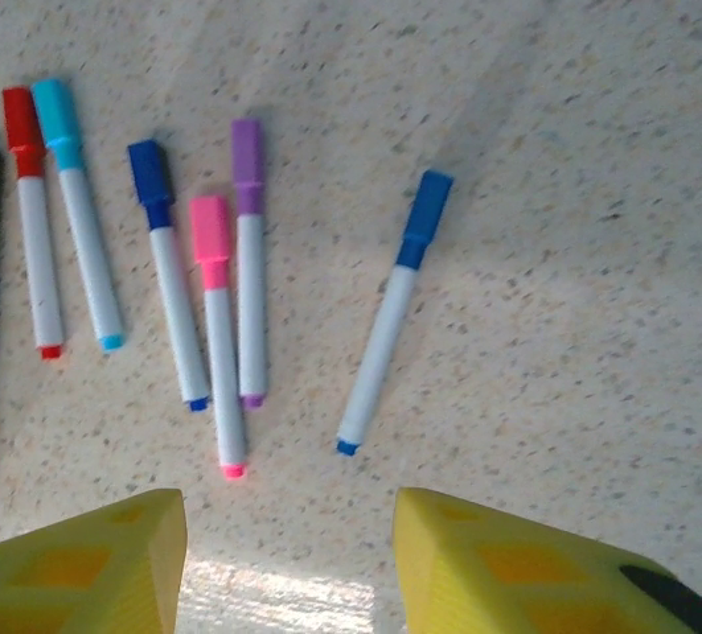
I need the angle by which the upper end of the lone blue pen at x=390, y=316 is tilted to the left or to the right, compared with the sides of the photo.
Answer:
18 deg right
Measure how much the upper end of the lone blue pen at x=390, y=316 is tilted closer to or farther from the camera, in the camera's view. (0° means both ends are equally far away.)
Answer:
2 deg closer
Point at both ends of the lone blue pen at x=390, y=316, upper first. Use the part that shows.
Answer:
x=438, y=172 and x=344, y=454
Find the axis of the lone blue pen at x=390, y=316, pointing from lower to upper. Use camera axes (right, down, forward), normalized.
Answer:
[0.31, -0.95, -0.06]
